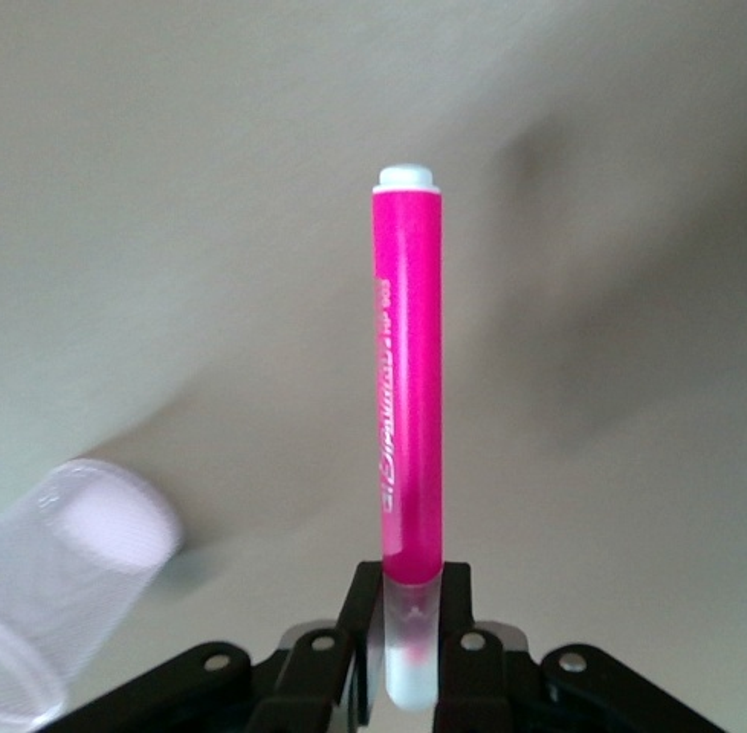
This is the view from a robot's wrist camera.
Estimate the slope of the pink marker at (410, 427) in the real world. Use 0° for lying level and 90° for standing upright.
18°
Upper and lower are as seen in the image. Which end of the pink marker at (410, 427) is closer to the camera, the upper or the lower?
upper
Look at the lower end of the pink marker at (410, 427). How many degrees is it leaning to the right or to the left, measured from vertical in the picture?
1° right
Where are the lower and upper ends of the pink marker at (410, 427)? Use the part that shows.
(415, 709) and (406, 165)
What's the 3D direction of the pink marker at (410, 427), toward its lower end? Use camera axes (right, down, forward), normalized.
[0.03, 0.98, 0.22]
